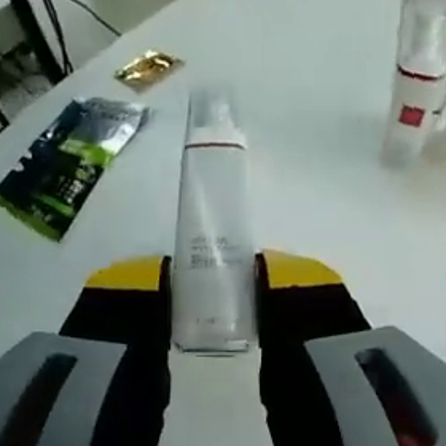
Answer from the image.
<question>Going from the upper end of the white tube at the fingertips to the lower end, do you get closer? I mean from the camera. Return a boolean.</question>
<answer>True</answer>
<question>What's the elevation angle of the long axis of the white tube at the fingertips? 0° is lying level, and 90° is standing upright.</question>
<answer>3°.</answer>
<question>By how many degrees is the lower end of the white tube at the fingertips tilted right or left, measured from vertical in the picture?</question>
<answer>Right by 1°.</answer>
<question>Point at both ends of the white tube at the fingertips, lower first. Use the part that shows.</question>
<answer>(216, 352) and (211, 92)</answer>
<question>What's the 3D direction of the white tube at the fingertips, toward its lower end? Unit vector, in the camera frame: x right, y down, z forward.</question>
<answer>[0.03, 0.89, -0.46]</answer>
